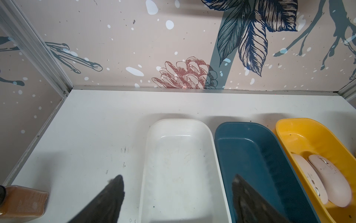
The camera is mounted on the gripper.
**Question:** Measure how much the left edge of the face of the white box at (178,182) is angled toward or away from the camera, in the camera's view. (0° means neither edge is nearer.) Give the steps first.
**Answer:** Normal (right, down, forward): (0.07, -0.60, -0.79)
Result: Toward by 4 degrees

